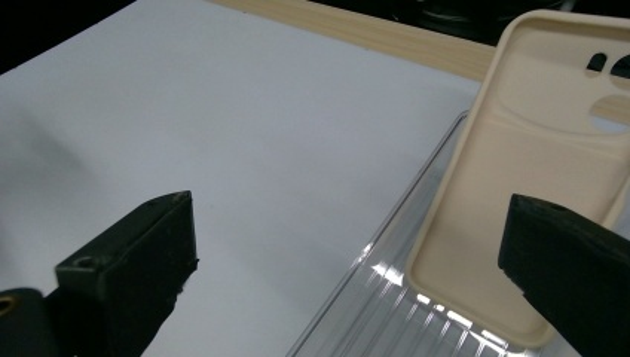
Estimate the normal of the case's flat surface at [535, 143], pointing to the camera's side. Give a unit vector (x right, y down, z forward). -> (-0.38, 0.02, -0.92)
